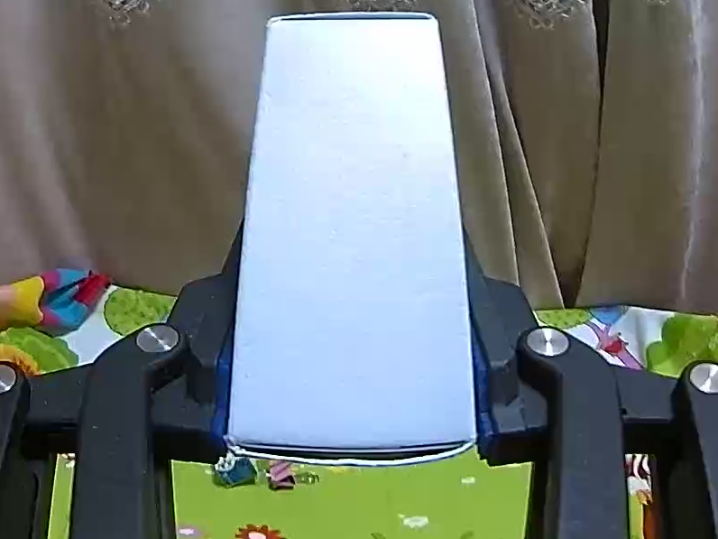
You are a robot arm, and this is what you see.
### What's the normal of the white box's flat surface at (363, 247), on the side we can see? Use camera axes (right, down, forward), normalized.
(0.01, -0.31, -0.95)

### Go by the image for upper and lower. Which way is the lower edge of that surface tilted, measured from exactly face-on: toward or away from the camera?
Toward

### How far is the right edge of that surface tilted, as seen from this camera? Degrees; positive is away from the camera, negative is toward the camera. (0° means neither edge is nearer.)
1

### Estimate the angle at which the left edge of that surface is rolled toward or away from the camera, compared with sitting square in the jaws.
Away by 1 degree

